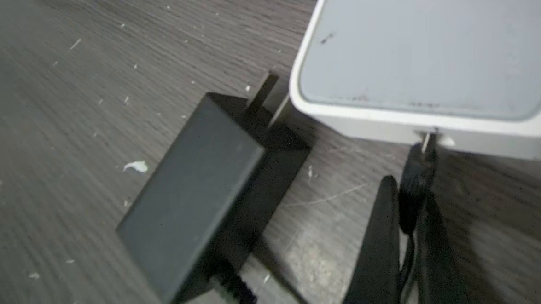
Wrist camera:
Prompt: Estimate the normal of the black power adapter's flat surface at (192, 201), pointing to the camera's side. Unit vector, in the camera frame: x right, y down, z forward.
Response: (-0.68, -0.07, -0.73)

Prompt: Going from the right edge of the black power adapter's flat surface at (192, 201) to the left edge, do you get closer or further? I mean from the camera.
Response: Further.

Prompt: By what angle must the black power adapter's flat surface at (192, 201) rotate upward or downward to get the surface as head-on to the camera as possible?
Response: Turn it 1 degree downward.

